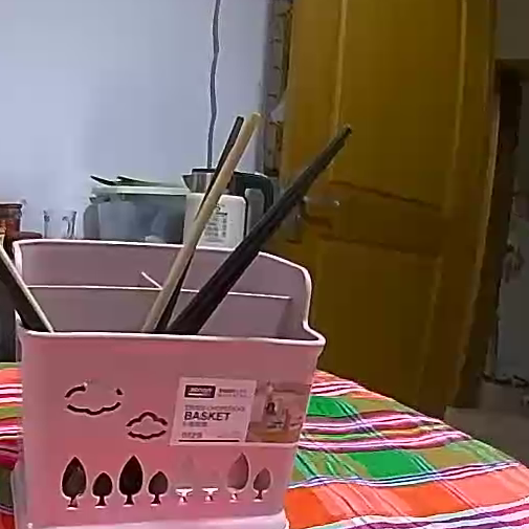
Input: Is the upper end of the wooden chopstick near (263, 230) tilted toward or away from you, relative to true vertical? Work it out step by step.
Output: Ends: upper (350, 127); lower (177, 337)
Axis, lower to upper (right, down, forward): x=0.63, y=-0.78, z=0.06
Up: x=0.13, y=-0.99, z=-0.10
Result: Away from me
